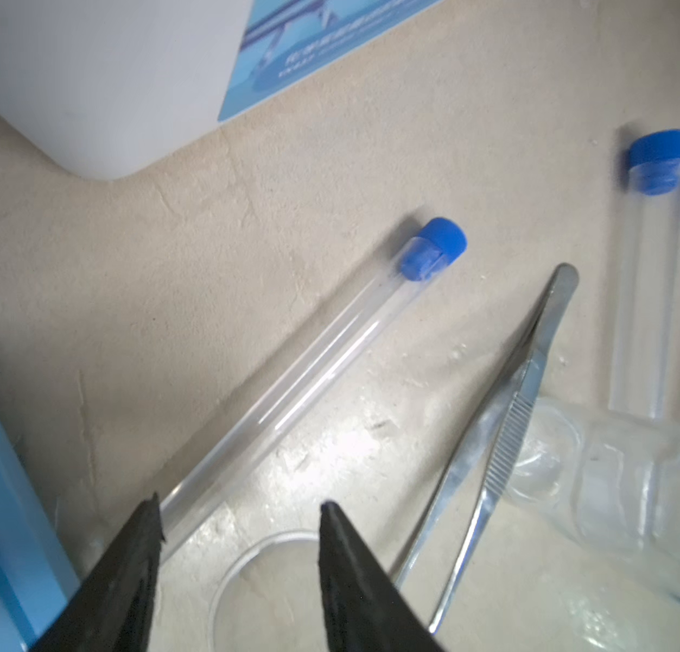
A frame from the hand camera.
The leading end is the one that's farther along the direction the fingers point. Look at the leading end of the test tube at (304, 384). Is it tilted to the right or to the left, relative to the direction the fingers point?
to the right
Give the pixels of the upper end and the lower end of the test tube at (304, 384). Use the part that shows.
(455, 223) and (152, 544)
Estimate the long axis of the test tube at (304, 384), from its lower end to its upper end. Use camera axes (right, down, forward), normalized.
(0.68, -0.69, 0.25)
